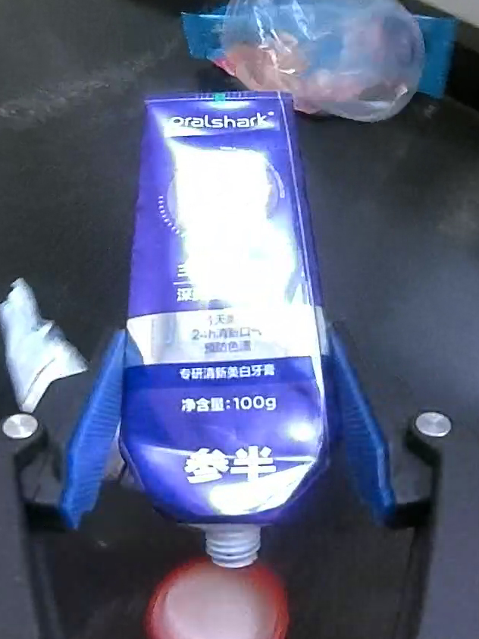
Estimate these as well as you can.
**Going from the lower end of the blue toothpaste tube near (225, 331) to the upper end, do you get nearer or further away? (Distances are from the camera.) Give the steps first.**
Ends: upper (220, 93); lower (230, 566)
Axis, lower to upper (right, down, forward): x=-0.04, y=-0.92, z=0.38
Result: further away

